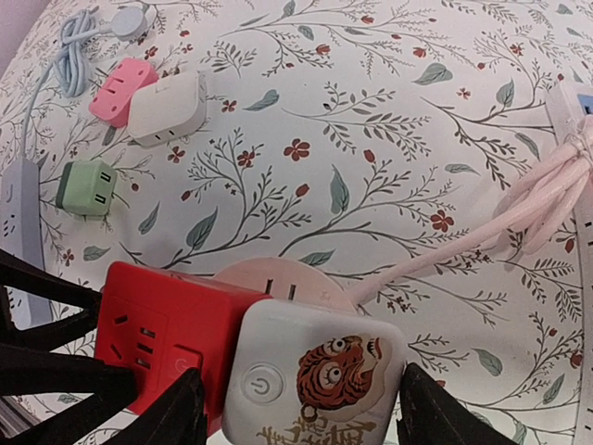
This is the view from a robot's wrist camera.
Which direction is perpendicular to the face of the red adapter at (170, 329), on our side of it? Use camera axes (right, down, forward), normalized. (-0.21, -0.24, -0.95)
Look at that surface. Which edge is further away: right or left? left
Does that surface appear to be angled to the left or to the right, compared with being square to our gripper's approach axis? left
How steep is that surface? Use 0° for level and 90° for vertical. 3 deg
